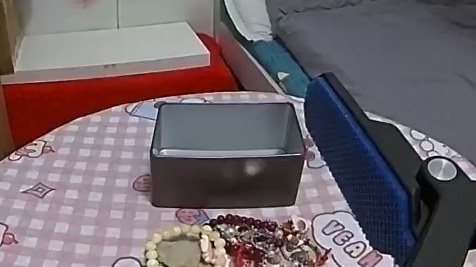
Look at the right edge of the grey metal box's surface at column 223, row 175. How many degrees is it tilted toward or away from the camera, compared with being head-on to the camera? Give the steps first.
Normal (right, down, forward): [0.07, 0.59, -0.81]
Result: 2 degrees away from the camera
